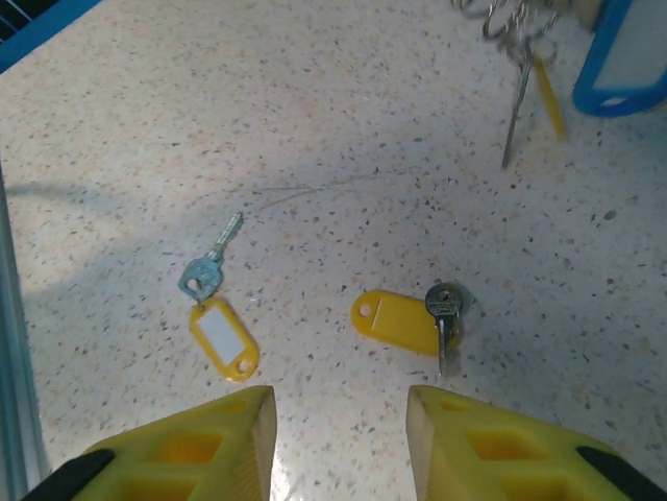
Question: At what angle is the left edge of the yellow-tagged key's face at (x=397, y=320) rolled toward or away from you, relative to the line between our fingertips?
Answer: away from me by 17°

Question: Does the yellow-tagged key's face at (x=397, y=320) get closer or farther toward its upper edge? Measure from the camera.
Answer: farther

